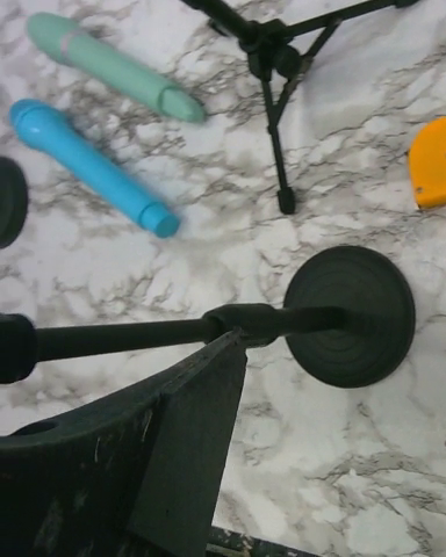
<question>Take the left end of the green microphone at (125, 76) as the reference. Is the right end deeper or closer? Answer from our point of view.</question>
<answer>closer</answer>
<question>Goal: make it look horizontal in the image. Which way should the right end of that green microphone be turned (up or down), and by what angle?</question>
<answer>turn it up by 29°</answer>
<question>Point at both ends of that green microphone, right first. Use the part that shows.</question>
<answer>(204, 119) and (27, 21)</answer>
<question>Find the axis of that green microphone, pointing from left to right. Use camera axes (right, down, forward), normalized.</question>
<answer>(0.69, 0.49, -0.52)</answer>
